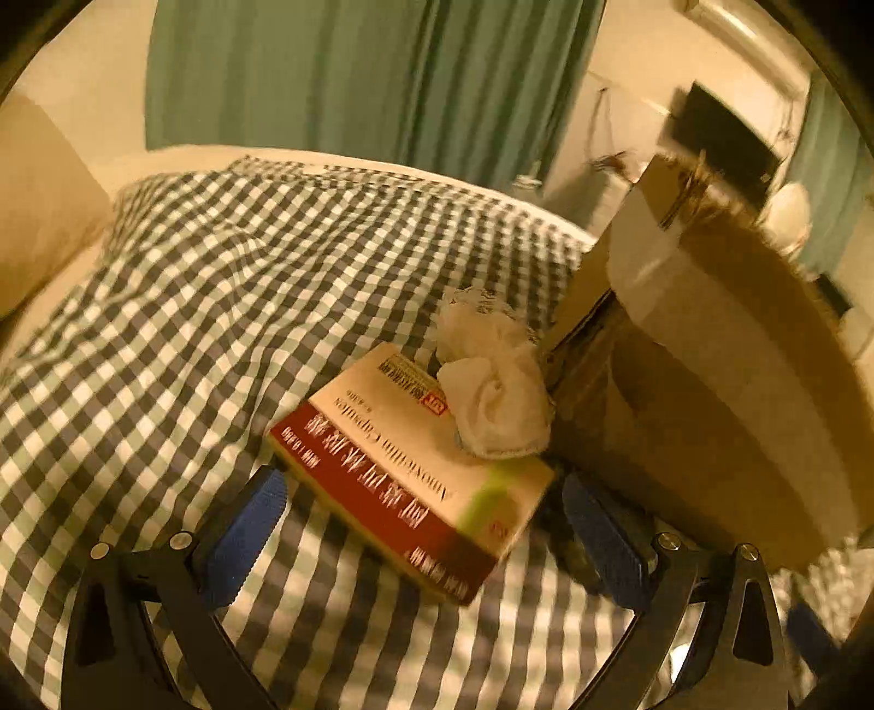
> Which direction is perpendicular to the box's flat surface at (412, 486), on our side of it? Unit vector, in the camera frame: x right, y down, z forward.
x=0.20, y=-0.62, z=-0.76
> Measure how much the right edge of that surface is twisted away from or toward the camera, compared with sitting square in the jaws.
Away by 9°
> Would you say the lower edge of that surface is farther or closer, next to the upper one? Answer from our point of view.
Closer
